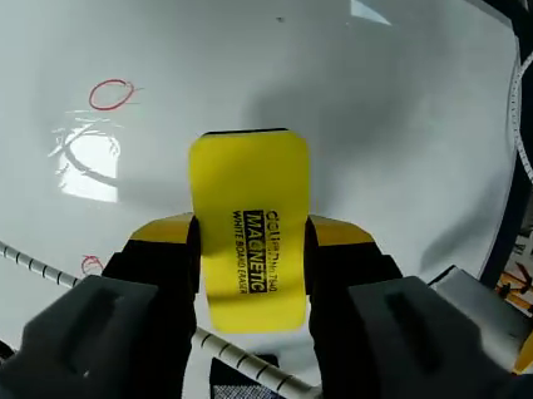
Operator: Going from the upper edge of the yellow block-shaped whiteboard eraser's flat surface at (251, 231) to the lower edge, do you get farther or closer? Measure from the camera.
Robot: Farther
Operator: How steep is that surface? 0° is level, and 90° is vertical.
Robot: 9 degrees
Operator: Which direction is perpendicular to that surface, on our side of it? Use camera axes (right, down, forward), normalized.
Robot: x=0.06, y=0.29, z=-0.96
